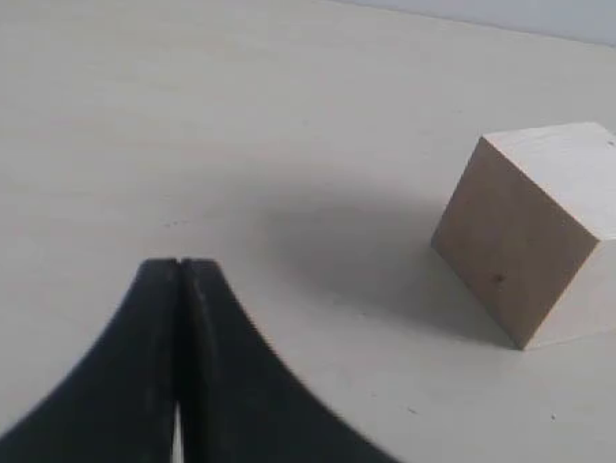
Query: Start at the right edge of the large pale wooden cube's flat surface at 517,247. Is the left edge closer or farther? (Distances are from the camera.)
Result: Farther
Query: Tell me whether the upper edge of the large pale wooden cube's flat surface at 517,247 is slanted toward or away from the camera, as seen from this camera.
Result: Toward
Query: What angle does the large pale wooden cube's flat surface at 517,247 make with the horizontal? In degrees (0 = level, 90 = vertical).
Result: 87°
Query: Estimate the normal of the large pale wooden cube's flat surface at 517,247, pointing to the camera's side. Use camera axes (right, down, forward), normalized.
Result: x=-0.87, y=0.19, z=-0.45
